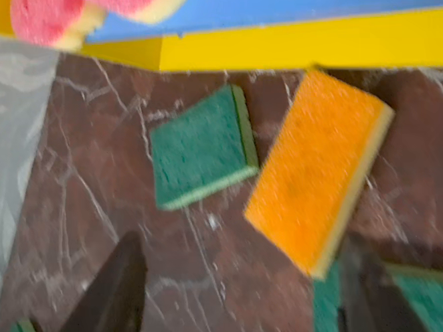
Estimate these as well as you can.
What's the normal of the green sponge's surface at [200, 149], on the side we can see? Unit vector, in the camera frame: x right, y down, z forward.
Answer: x=-0.68, y=-0.02, z=-0.73
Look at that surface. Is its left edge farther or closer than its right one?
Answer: farther
